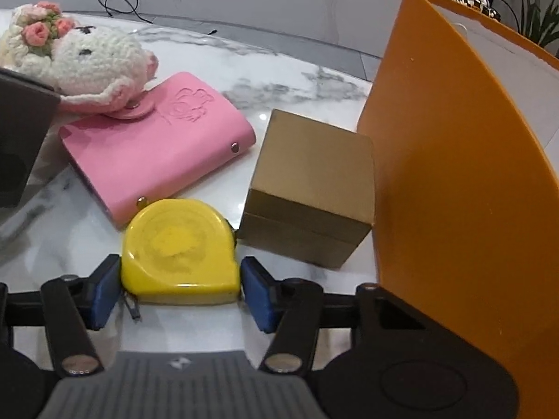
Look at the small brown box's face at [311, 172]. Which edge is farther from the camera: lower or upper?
Upper.
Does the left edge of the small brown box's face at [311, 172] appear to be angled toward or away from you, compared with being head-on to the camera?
Toward.
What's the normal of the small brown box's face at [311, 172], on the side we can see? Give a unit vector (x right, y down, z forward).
x=0.22, y=-0.55, z=-0.81
